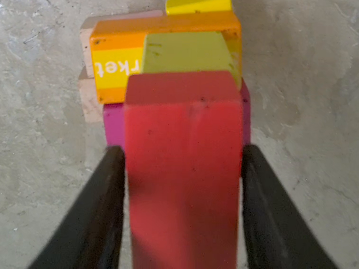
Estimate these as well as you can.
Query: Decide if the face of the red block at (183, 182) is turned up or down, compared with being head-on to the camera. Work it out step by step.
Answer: Normal (right, down, forward): [0.04, 0.56, -0.83]
Result: down
